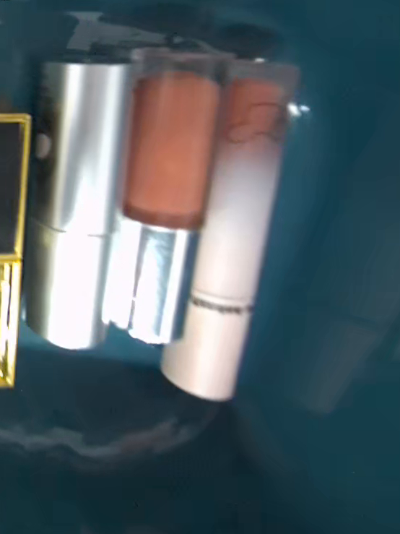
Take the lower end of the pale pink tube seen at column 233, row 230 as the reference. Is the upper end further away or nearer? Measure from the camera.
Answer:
nearer
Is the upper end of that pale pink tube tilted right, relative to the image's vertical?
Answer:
yes
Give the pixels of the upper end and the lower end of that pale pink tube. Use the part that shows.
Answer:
column 264, row 62 and column 202, row 399
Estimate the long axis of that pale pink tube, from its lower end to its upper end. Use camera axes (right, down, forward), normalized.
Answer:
(0.20, -0.90, -0.38)
